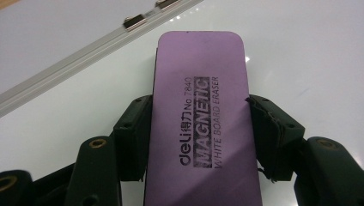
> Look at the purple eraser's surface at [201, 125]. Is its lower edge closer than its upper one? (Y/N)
Y
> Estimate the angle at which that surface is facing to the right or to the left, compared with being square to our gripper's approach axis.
Left by 2°.
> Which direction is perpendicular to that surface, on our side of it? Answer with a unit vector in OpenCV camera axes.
[-0.02, -0.36, -0.93]
